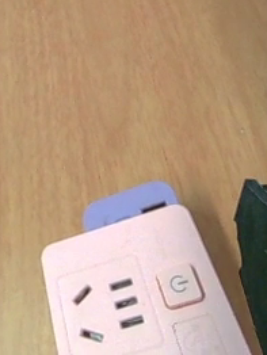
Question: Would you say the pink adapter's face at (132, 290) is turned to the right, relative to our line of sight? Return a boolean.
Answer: False

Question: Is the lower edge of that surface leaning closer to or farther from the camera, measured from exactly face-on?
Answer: Closer to the camera

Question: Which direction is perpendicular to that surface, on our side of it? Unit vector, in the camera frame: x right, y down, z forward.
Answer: x=-0.21, y=-0.50, z=-0.84

